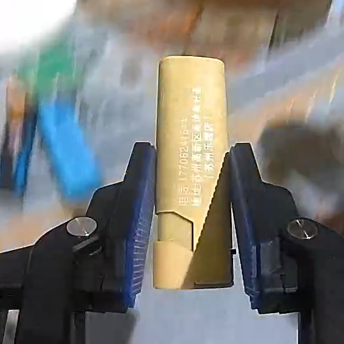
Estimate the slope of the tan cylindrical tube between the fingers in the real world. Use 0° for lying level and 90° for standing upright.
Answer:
14°.
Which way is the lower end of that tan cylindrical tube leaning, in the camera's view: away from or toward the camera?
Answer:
Toward the camera.
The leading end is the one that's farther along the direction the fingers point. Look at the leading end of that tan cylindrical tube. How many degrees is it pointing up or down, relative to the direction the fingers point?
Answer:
42° up.
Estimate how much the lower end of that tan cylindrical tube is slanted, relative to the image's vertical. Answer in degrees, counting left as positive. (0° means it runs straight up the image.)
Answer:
1
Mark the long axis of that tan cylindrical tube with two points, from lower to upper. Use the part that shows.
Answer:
<188, 289> and <193, 55>
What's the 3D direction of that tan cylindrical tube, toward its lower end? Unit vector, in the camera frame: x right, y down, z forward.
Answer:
[-0.04, 0.96, -0.27]
